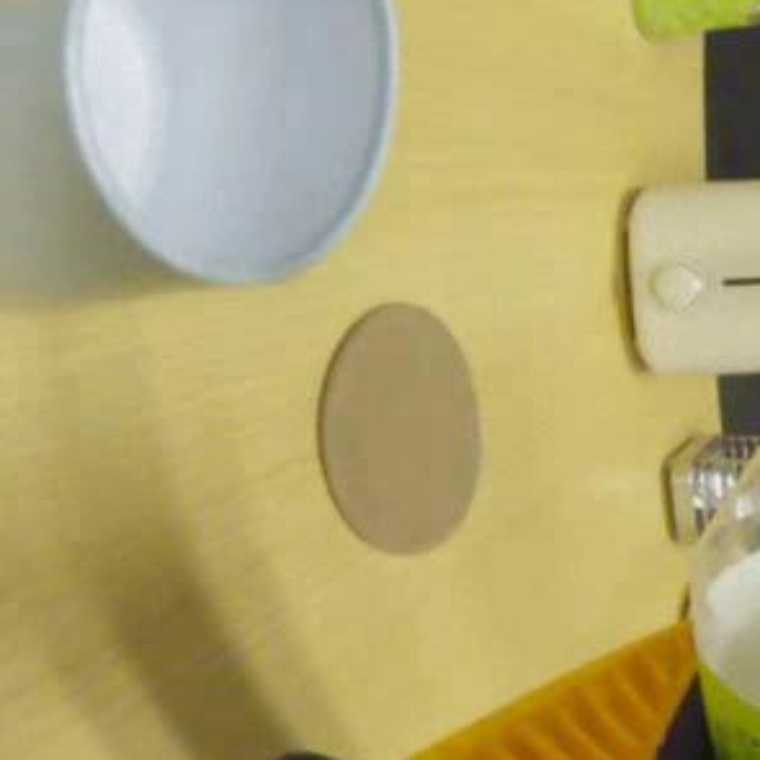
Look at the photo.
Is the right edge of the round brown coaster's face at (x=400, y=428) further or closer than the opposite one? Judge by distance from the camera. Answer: further
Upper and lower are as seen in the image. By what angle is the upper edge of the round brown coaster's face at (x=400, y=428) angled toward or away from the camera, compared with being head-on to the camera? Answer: 4 degrees toward the camera
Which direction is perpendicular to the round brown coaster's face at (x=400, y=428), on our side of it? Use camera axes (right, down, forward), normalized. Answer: (0.78, 0.02, -0.63)
